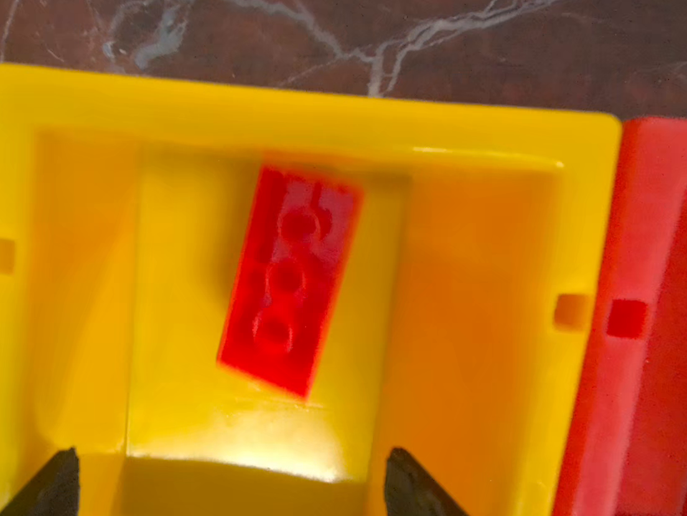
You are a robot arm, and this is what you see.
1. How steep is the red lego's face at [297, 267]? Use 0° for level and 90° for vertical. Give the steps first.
Normal (right, down, forward): [0.10, 0.10, -0.99]
Up: [0.20, 0.18, -0.96]
Result: 7 degrees.
